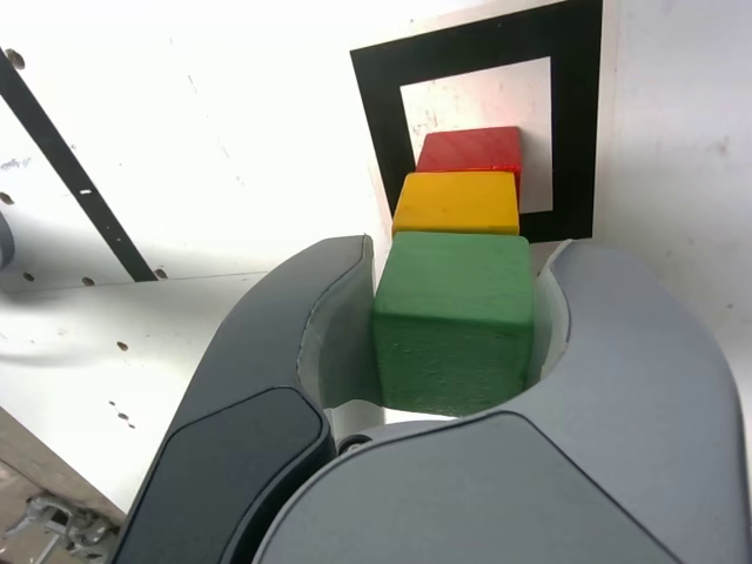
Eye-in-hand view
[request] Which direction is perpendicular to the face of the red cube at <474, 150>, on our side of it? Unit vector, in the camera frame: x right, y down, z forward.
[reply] x=-0.14, y=-0.77, z=-0.62
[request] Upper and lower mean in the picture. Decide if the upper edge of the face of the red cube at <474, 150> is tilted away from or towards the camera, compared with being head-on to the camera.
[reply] Away
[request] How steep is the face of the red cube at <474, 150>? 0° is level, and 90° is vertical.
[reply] 89 degrees
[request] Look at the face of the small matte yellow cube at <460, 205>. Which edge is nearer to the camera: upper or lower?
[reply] Lower
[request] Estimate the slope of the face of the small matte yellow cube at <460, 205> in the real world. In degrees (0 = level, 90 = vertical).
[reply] 88 degrees
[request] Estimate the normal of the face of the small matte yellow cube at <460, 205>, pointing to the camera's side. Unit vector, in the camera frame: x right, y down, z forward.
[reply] x=-0.13, y=-0.76, z=-0.64
